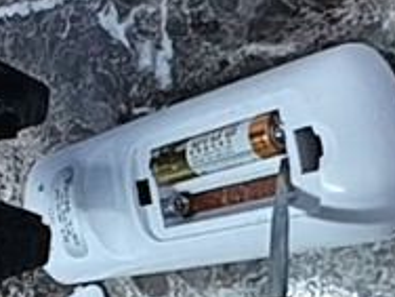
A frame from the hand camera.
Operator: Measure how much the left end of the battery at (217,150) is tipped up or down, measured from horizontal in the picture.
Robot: 16 degrees down
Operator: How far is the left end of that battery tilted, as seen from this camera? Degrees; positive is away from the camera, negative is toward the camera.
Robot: 44
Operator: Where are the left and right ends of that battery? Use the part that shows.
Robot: (150,170) and (284,131)
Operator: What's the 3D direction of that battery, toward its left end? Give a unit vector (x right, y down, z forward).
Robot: [-0.68, 0.21, 0.70]
